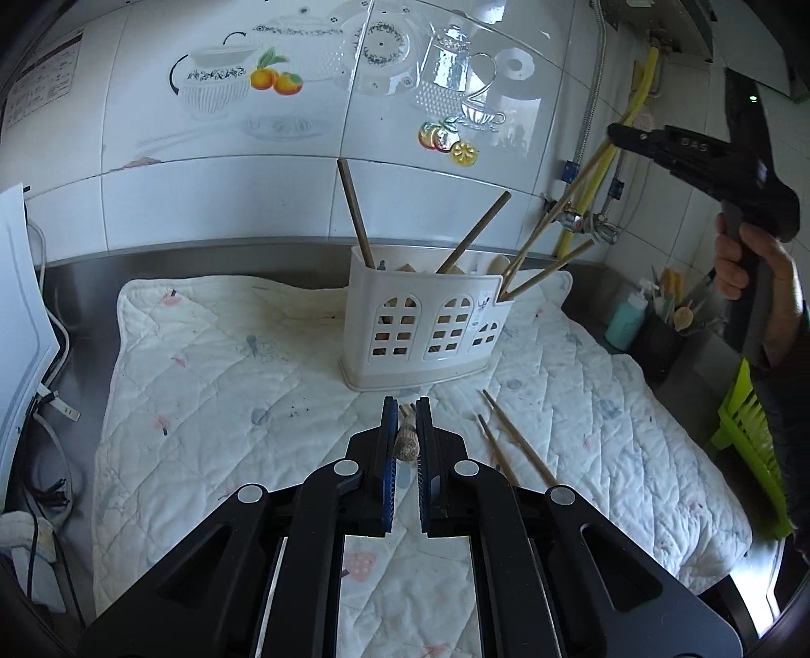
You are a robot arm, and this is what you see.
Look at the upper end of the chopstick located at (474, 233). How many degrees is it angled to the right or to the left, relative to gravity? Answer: 25 degrees right
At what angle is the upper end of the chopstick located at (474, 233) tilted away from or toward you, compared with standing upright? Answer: 14 degrees away
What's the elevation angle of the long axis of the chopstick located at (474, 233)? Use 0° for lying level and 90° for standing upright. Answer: 62 degrees
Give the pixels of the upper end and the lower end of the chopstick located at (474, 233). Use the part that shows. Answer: (509, 192) and (438, 275)
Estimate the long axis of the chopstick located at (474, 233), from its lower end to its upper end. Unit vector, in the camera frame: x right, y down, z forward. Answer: (0.61, -0.71, -0.36)
